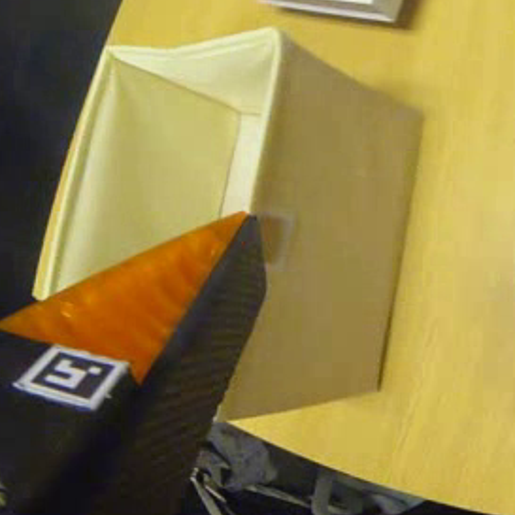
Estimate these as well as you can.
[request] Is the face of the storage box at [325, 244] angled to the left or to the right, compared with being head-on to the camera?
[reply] to the right
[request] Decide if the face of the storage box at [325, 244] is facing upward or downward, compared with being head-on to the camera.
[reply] downward
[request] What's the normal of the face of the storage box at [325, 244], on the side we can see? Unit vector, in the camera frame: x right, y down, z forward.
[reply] (0.73, 0.20, -0.66)
